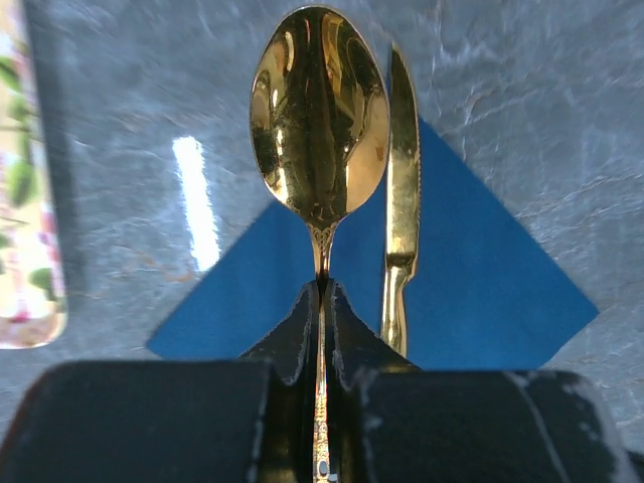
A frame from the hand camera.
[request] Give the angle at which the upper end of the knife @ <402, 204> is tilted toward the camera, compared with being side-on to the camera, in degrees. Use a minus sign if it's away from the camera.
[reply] 16
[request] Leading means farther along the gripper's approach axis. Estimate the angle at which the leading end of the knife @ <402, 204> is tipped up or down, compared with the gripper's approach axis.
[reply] 59 degrees up.
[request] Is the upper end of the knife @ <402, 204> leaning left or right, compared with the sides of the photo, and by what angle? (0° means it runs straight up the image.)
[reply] 2 degrees right.
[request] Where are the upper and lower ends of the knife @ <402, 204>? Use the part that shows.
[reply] <407, 43> and <396, 355>
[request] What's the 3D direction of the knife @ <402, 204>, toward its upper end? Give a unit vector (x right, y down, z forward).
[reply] (-0.03, -0.95, -0.32)
